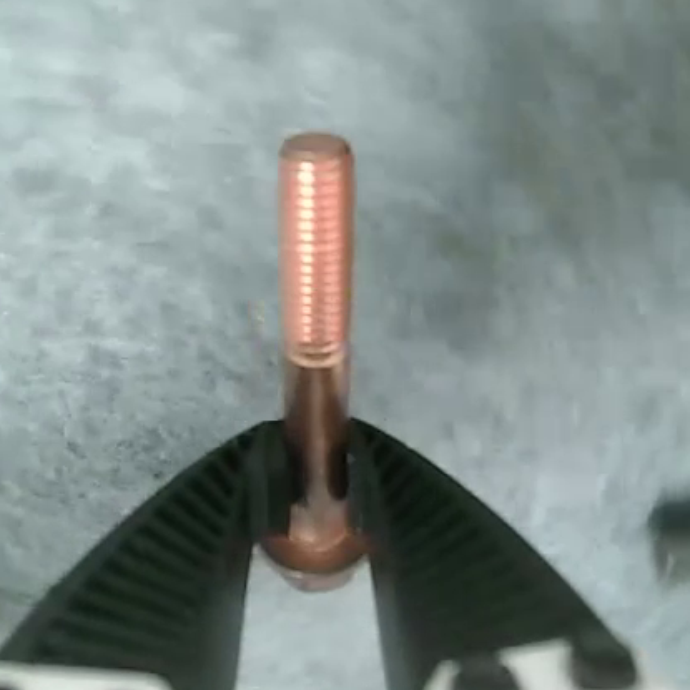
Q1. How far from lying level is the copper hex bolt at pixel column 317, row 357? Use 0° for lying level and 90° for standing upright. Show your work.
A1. Ends: upper column 315, row 133; lower column 318, row 589
Axis, lower to upper (right, down, forward): [0.01, -0.90, -0.45]
Up: [-0.03, 0.48, -0.88]
Result: 2°.

